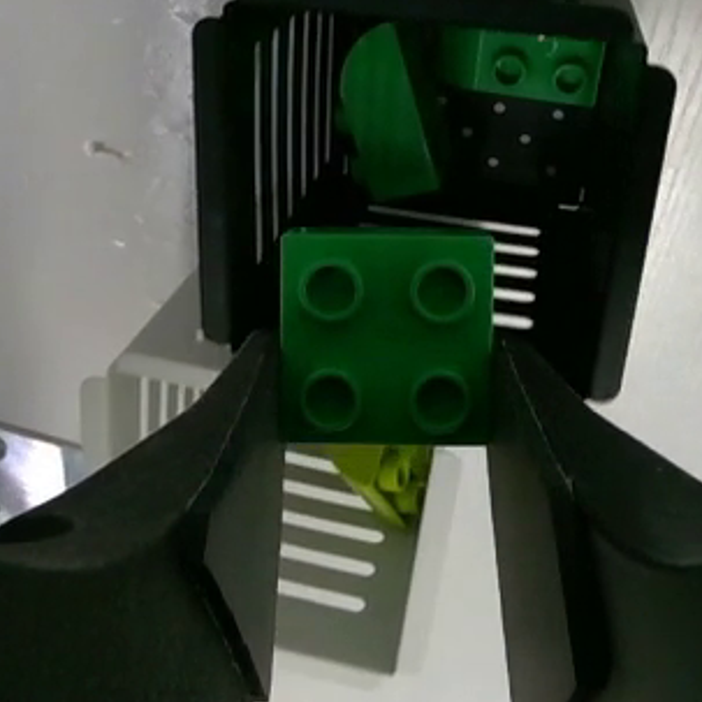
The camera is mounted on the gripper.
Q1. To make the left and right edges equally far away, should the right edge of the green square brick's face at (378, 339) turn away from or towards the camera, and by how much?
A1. turn it 5 degrees away from the camera

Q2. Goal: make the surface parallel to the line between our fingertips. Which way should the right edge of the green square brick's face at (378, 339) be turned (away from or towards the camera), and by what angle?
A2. turn it 3 degrees away from the camera

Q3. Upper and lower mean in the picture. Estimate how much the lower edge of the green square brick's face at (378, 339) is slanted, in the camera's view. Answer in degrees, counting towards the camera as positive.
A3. -9

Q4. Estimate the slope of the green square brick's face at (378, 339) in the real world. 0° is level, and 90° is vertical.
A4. 23 degrees

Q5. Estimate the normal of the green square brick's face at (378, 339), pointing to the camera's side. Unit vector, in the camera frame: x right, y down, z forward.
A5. [-0.11, 0.17, -0.98]

